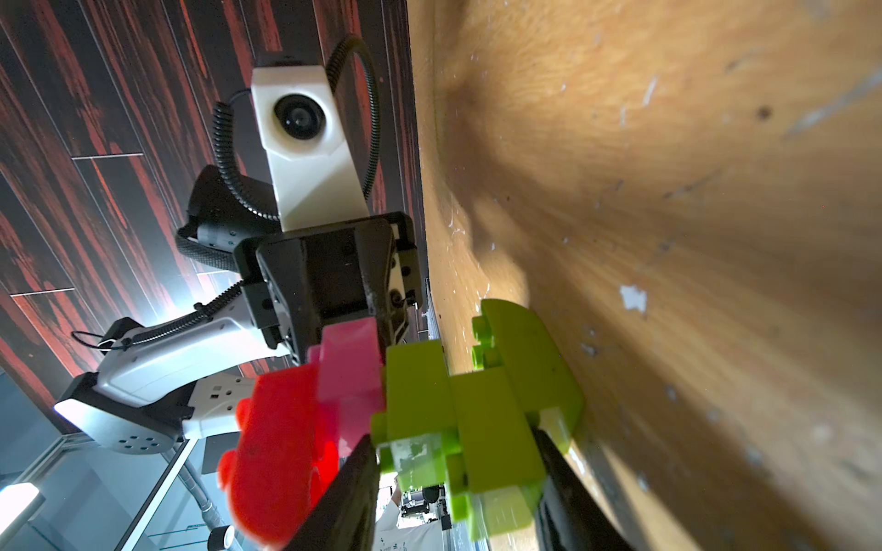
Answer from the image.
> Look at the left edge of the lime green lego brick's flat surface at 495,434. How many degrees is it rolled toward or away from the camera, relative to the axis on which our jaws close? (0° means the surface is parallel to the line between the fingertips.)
Away from the camera by 4°
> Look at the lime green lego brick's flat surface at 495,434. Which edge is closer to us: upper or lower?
The lower edge
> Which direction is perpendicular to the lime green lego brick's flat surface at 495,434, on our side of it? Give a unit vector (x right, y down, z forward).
[-0.08, -0.78, -0.62]
